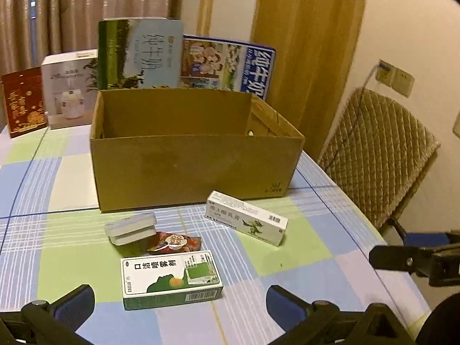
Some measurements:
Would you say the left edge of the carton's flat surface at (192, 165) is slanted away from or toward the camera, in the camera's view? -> Toward the camera.
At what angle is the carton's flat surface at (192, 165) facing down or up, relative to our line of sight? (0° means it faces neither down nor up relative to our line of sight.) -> 36° down.
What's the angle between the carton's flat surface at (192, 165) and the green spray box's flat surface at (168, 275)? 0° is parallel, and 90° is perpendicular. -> 88°.
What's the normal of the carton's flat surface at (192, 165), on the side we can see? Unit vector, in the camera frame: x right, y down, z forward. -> [0.34, 0.60, -0.73]
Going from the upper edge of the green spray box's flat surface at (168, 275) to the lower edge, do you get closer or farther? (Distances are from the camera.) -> Closer.
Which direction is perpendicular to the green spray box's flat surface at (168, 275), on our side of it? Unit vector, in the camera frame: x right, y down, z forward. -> [0.20, -0.82, -0.53]
